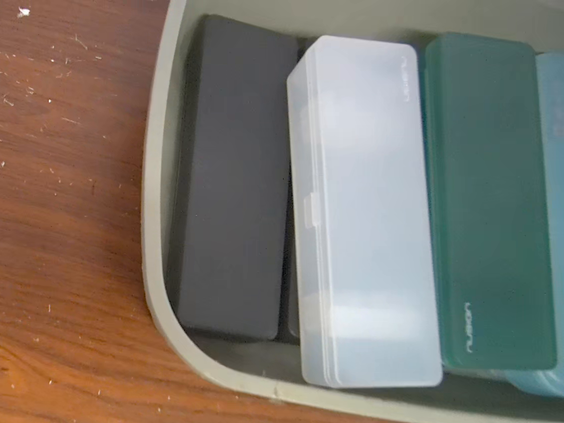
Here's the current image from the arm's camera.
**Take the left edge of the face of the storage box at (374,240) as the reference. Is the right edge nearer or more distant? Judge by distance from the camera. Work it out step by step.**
Normal (right, down, forward): (0.53, -0.36, -0.77)
Result: More distant.

